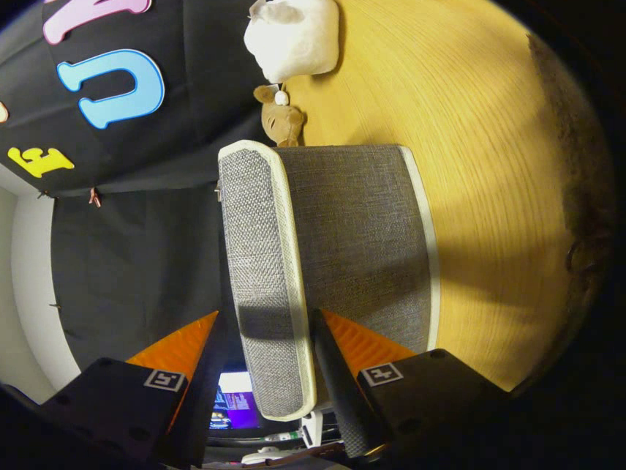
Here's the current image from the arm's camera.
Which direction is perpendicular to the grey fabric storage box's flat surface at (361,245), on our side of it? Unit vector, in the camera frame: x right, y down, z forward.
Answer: [0.40, -0.09, -0.91]
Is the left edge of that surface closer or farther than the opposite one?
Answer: Closer
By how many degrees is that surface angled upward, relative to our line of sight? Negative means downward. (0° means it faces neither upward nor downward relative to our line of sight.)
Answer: 3
